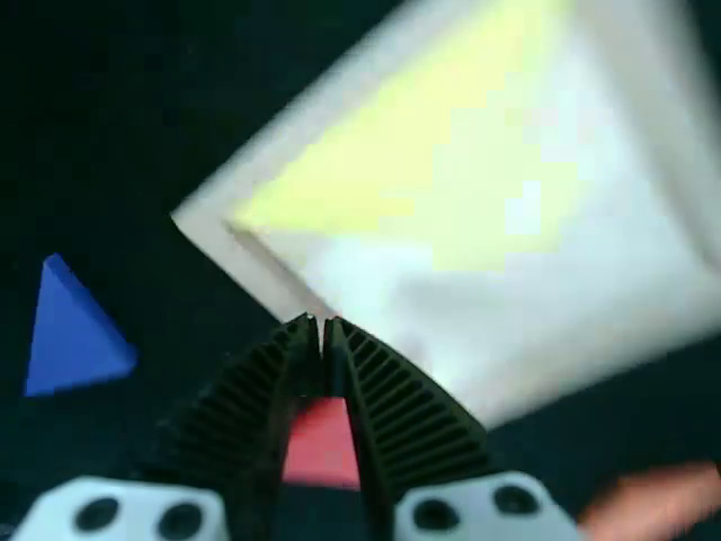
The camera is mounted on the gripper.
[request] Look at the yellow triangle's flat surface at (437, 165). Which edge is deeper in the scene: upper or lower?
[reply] The lower edge.
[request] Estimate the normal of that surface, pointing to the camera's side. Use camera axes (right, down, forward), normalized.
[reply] [-0.01, 0.54, -0.84]
